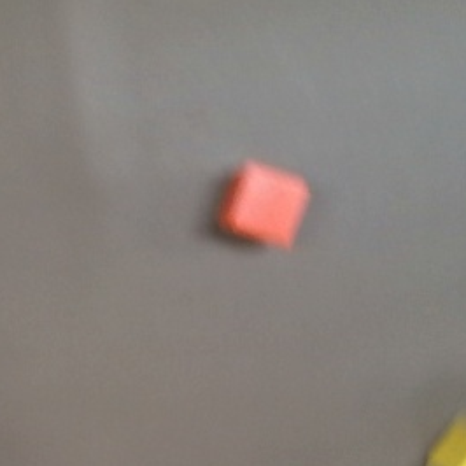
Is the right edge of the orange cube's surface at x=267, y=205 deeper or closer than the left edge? deeper
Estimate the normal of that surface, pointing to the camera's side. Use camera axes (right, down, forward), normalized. x=0.22, y=0.05, z=-0.98
